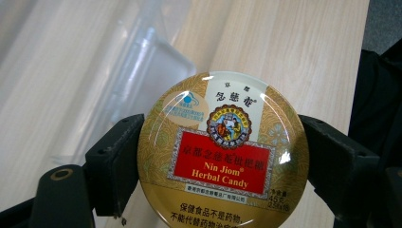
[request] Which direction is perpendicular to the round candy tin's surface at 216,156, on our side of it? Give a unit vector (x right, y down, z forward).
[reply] x=-0.02, y=-0.09, z=-1.00
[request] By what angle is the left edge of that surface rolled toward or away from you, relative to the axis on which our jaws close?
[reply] away by 1°
